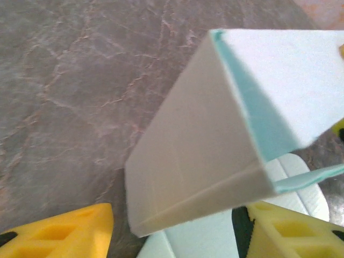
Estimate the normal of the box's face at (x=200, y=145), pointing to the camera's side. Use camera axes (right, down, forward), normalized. x=-0.85, y=0.03, z=-0.53
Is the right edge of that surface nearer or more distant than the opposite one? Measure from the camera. Nearer
